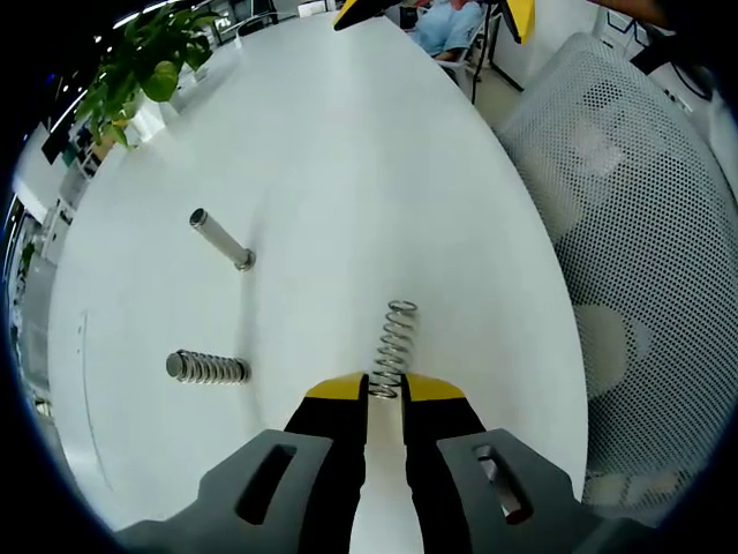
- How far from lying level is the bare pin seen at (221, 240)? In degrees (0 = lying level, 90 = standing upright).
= 88°.
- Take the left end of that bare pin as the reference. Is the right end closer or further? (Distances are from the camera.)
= Further.
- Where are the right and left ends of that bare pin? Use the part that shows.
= (252, 266) and (192, 213)
